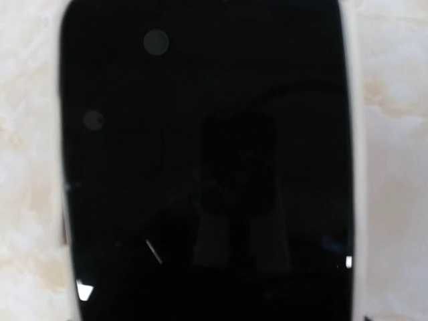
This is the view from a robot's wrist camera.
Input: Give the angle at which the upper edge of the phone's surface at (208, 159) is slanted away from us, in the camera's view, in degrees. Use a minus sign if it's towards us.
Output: 13
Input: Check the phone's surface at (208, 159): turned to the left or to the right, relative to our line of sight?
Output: left
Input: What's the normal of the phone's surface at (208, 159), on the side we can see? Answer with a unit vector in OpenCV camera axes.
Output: (-0.15, -0.21, -0.96)
